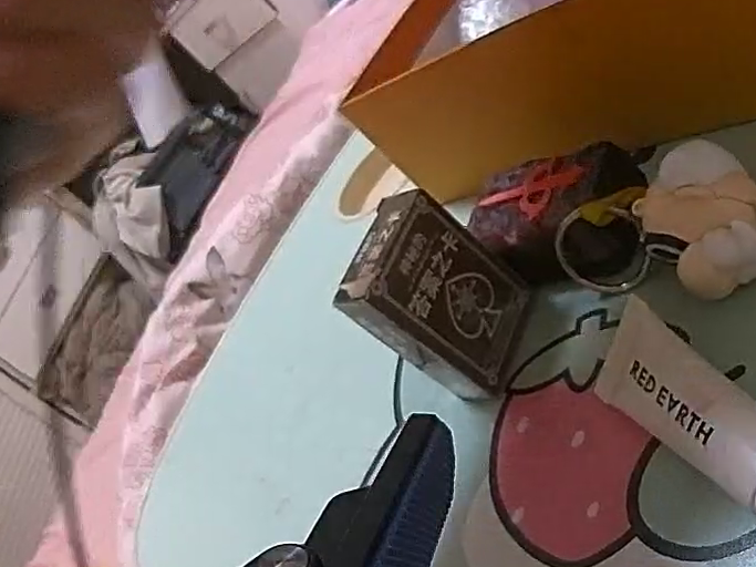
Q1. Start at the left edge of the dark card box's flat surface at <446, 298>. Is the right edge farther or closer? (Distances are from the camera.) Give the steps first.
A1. Normal (right, down, forward): (0.49, -0.12, -0.86)
Result: Farther.

